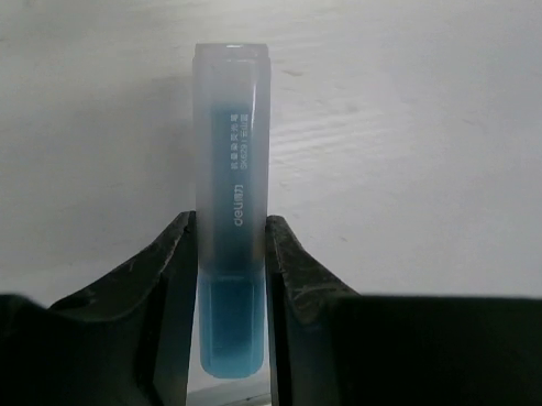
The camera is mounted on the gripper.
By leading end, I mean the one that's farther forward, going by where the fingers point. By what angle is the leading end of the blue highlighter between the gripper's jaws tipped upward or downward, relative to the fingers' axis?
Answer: up by 51°
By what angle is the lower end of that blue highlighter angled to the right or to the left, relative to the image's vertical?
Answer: left by 1°
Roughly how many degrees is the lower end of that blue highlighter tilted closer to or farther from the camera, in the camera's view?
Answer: farther by 18°
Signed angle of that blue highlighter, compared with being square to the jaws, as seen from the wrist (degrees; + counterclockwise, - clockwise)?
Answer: -3
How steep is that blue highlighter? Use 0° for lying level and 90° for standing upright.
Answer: 4°
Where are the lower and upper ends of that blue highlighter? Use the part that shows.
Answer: (226, 379) and (235, 43)
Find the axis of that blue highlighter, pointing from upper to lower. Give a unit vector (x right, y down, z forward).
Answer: [-0.04, 0.97, 0.26]
